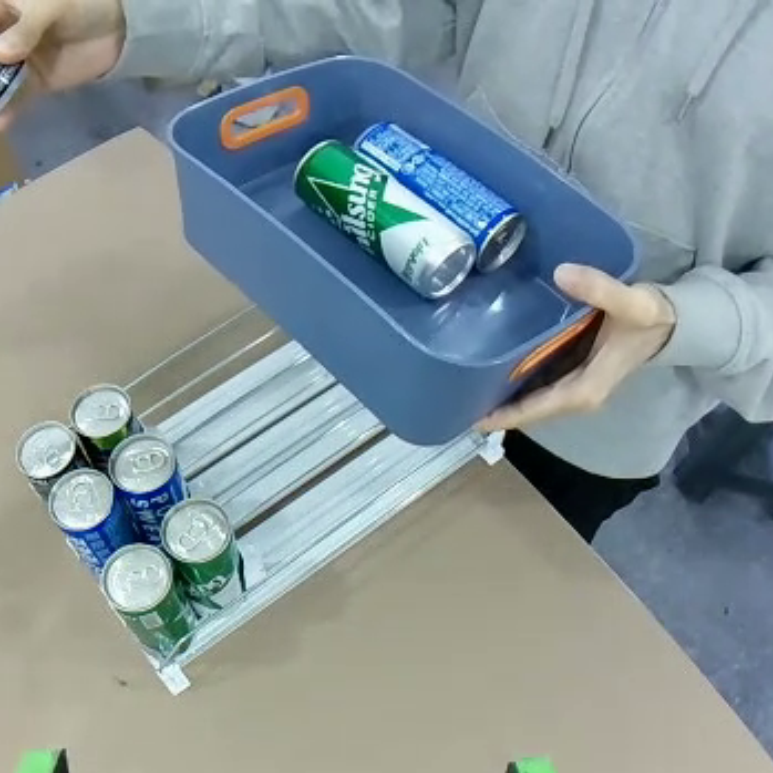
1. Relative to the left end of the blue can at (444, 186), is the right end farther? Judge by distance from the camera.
no
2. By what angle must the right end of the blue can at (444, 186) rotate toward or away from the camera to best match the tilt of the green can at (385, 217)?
turn it 3° toward the camera
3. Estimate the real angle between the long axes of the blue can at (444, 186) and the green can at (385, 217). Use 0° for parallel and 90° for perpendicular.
3°
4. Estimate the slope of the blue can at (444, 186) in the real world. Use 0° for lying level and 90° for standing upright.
4°
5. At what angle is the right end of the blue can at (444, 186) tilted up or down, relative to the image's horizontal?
37° down
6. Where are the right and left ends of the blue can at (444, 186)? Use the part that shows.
(520, 246) and (366, 129)
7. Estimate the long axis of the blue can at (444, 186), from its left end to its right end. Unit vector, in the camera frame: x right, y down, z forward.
x=0.69, y=0.66, z=-0.31
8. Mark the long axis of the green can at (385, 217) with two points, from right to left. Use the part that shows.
(465, 279) and (302, 158)
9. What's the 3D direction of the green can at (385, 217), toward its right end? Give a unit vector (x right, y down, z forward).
x=0.69, y=0.63, z=-0.36
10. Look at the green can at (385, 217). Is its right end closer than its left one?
yes
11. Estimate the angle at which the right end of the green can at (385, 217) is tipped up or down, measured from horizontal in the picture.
37° down
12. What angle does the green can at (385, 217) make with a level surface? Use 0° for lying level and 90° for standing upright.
0°
